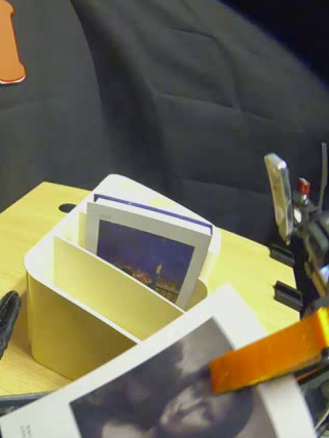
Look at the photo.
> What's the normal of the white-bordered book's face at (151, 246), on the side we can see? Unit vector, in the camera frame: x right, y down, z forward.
x=-0.18, y=0.35, z=-0.92
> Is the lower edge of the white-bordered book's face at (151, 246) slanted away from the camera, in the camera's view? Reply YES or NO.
YES
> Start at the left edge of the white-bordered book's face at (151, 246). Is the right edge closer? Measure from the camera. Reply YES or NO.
YES
